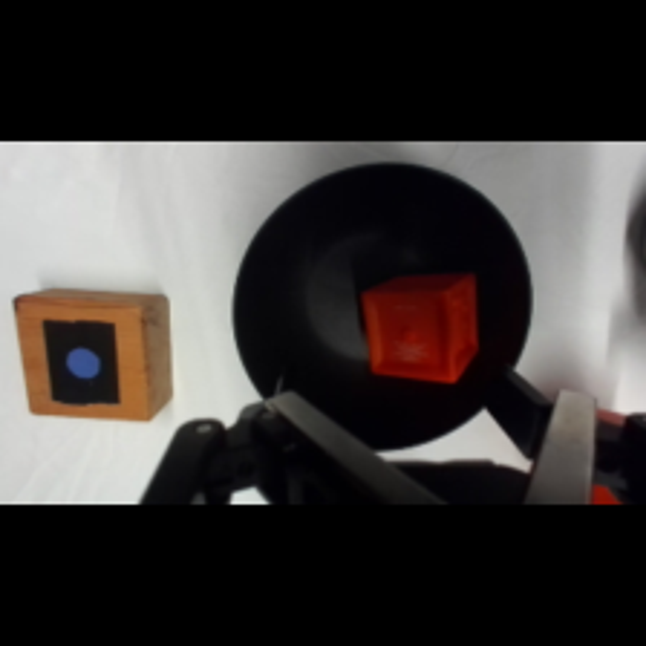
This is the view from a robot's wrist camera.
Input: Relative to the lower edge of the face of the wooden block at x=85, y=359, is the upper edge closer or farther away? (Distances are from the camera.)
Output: closer
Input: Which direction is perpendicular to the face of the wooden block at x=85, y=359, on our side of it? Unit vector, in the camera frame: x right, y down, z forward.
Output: x=-0.01, y=0.22, z=-0.98
